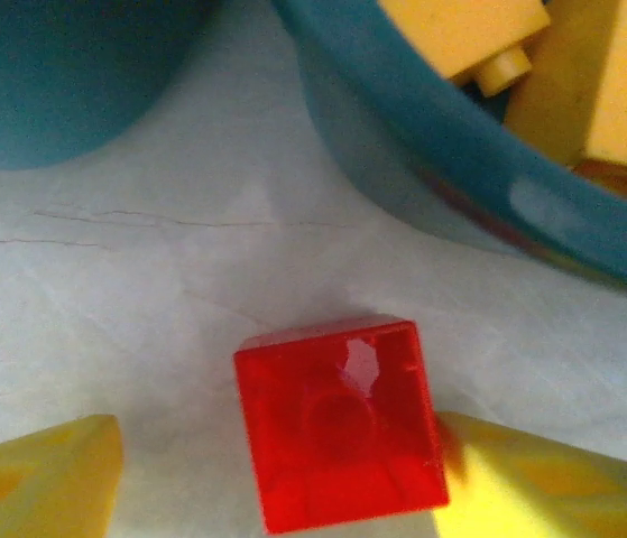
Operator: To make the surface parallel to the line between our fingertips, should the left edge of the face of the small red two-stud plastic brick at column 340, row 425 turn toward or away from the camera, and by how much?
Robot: turn it toward the camera by 2 degrees
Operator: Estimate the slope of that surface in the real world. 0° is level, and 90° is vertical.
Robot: 1 degree
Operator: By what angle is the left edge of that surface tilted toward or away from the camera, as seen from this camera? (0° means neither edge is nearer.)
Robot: toward the camera by 7 degrees
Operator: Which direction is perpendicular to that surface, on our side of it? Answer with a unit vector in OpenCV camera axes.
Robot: x=0.06, y=-0.03, z=-1.00
